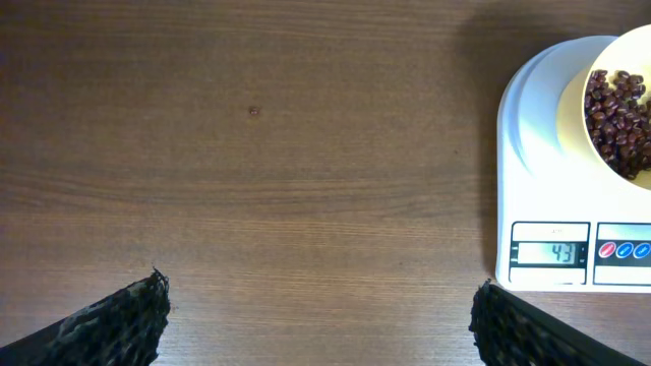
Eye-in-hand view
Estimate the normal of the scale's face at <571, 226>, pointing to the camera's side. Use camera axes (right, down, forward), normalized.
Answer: (-0.03, 0.07, -1.00)
